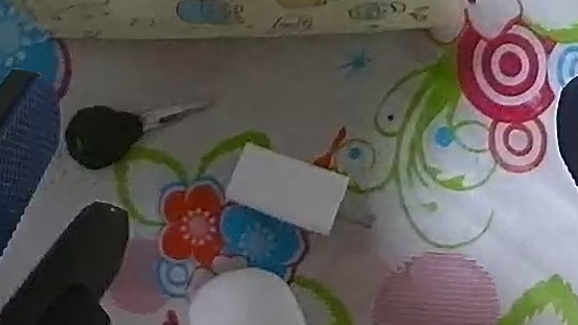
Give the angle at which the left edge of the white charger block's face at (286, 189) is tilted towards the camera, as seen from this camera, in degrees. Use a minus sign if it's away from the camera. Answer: -5
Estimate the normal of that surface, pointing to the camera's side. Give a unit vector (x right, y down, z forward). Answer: (-0.08, -0.14, -0.99)
